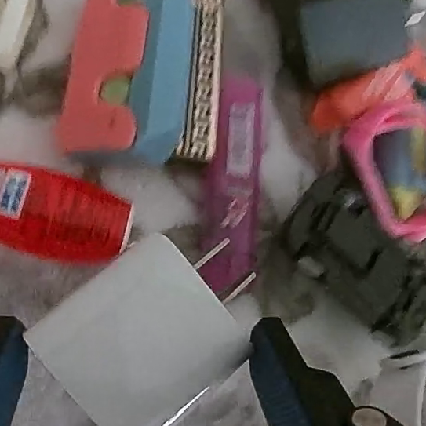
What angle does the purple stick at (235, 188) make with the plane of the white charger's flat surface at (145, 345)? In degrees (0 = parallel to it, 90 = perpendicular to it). 0 degrees
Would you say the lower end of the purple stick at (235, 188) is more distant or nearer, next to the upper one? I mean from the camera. nearer
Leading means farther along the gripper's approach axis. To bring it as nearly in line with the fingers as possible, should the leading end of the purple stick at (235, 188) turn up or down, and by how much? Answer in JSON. {"turn": "down", "degrees": 64}
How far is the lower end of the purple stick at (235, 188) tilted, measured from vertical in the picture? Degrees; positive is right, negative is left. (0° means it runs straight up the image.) -5
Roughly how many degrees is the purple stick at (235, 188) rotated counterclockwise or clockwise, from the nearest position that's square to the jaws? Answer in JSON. {"direction": "clockwise", "degrees": 9}
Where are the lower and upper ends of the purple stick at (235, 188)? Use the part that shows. (223, 300) and (244, 75)
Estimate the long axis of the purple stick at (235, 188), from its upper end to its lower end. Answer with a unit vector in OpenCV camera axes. x=-0.11, y=0.98, z=-0.19
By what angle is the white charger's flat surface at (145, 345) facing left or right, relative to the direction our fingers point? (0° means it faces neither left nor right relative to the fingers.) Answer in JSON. {"direction": "right", "degrees": 5}
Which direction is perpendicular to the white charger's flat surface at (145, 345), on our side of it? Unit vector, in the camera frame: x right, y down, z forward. x=0.25, y=-0.17, z=-0.95
